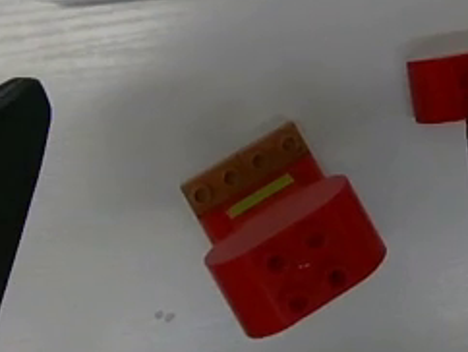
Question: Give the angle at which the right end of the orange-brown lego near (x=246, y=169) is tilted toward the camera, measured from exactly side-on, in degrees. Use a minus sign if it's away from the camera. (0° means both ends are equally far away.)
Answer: -2

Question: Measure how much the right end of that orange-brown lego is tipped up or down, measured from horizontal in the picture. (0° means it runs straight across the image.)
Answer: 31 degrees up

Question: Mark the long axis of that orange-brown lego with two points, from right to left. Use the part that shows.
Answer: (x=301, y=136) and (x=189, y=203)

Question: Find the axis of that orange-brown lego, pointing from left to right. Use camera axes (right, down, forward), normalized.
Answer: [0.86, -0.50, 0.01]

